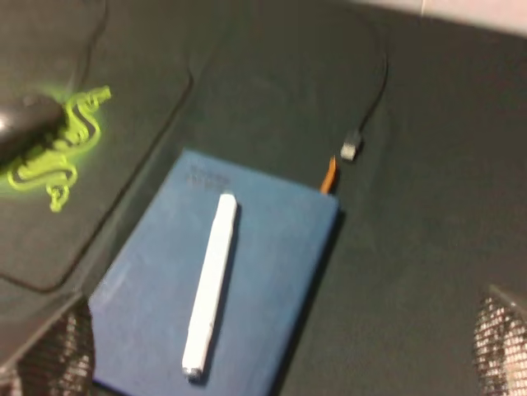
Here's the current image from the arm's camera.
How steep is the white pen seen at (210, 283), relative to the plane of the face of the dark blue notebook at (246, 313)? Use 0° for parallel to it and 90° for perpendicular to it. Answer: 2°
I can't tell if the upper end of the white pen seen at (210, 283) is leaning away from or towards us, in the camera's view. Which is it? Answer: away
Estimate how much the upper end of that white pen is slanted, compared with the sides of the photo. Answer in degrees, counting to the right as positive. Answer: 12
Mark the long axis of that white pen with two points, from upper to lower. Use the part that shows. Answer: (229, 193) and (190, 381)
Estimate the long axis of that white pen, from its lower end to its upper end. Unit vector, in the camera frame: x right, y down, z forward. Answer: x=0.13, y=-0.81, z=0.58
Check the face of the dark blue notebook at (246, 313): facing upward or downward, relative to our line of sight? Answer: up
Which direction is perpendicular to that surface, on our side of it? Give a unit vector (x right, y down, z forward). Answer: x=-0.08, y=-0.56, z=-0.83
